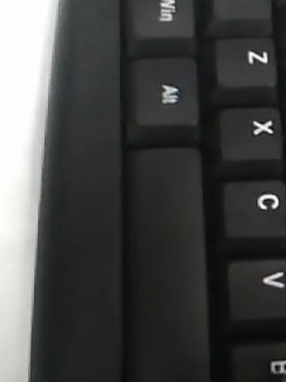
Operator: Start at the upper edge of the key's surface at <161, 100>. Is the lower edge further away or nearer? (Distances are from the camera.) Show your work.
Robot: Normal (right, down, forward): [-0.21, -0.42, -0.89]
Result: Nearer
